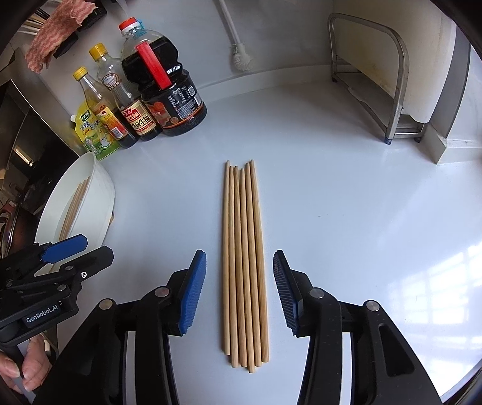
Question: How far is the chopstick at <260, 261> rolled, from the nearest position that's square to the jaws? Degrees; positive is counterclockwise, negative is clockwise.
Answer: 2

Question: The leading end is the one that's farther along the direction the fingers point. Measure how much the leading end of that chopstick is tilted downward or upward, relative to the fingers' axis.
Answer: 46° upward.

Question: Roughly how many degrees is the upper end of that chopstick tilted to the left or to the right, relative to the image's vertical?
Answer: 4° to the left.

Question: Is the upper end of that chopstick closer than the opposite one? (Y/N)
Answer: N

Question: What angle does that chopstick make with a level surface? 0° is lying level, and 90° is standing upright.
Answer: 0°.

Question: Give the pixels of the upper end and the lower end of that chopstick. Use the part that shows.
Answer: <251, 160> and <265, 362>

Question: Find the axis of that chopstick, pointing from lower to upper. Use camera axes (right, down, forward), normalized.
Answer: [-0.03, -0.85, 0.53]

